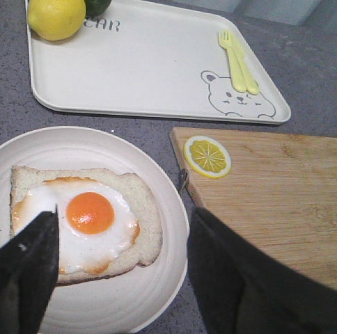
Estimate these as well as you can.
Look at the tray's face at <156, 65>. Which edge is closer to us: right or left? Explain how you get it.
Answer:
Normal (right, down, forward): (0.38, -0.57, -0.73)
Result: Left.
